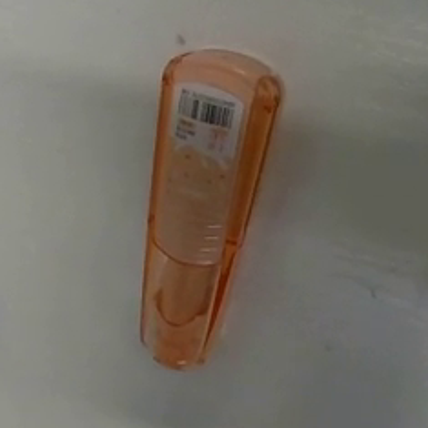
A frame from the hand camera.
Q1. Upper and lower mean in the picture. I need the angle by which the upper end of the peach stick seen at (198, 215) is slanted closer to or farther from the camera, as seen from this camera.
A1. 28° closer to the camera

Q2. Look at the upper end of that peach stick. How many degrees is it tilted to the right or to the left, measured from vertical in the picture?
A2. 11° to the right

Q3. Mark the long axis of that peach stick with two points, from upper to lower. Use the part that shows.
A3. (229, 51) and (169, 368)

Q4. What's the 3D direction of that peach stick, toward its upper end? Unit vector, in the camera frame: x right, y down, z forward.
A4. x=0.18, y=-0.88, z=-0.44

